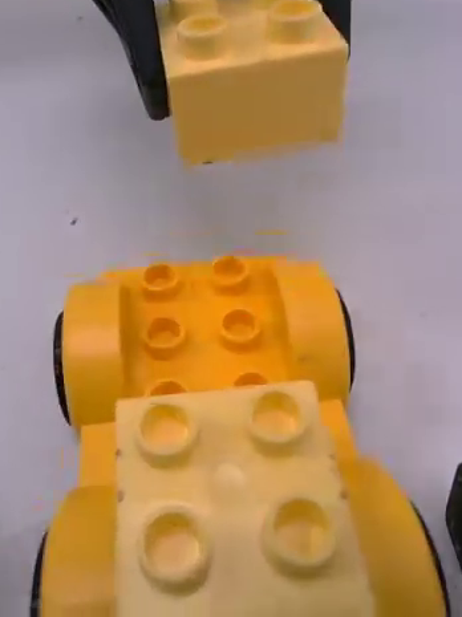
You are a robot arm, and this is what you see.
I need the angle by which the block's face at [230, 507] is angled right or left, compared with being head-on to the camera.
Right by 2 degrees
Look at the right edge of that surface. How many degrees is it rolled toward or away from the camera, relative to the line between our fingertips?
Toward by 1 degree
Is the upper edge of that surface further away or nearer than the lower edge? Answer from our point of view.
Further away
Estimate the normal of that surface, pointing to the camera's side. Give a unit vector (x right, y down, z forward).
x=0.03, y=-0.66, z=-0.75
